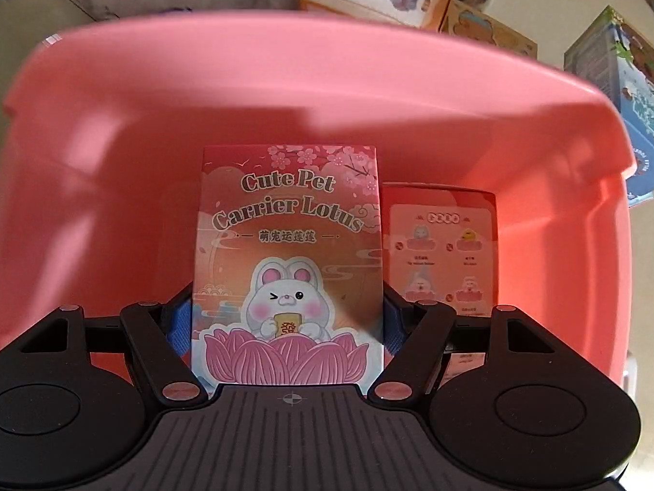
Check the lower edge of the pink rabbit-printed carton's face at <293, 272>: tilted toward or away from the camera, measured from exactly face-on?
toward

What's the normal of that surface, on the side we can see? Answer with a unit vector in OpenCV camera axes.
x=0.09, y=-0.24, z=-0.97

